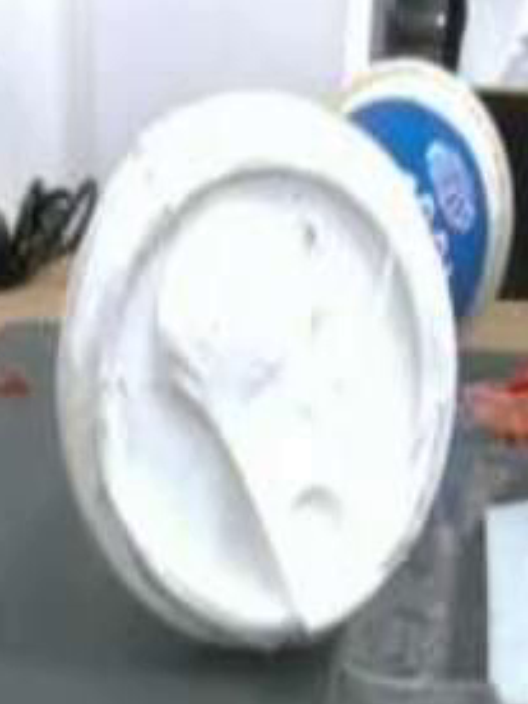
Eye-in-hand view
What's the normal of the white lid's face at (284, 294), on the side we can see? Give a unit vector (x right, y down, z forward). (0.14, 0.04, -0.99)
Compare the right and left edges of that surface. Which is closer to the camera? the left edge
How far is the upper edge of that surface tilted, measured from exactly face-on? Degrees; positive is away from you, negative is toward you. -1
